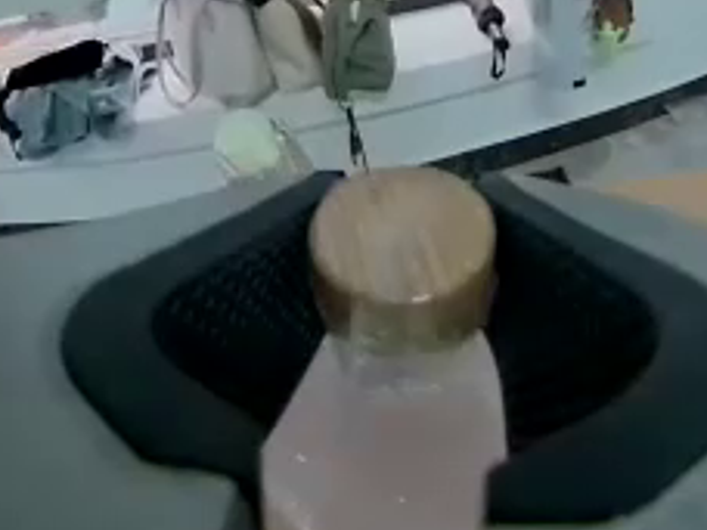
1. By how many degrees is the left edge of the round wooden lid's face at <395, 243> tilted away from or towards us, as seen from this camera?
5° away from us
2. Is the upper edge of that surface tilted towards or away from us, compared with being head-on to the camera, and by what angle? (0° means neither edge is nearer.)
22° away from us
